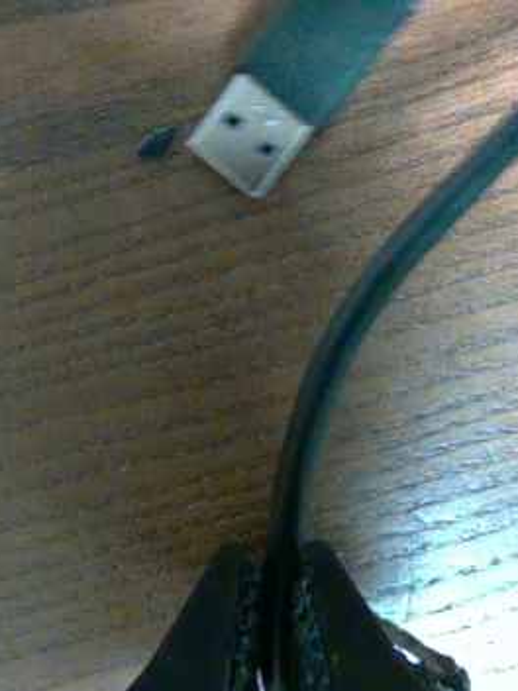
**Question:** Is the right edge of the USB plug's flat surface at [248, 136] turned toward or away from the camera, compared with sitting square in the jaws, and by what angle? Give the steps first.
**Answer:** Normal (right, down, forward): [0.00, 0.12, -0.99]
Line between the fingertips: [1.00, 0.01, -0.02]
Result: 1° away.

